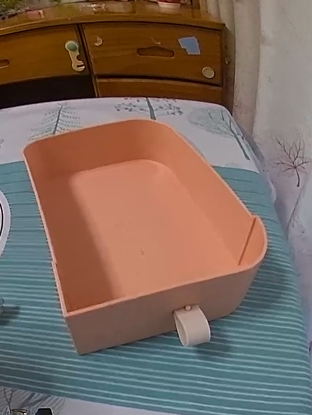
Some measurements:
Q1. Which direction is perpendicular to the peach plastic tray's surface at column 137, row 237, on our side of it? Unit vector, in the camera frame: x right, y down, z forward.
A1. (0.06, -0.74, -0.67)

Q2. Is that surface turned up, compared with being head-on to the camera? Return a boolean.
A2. true

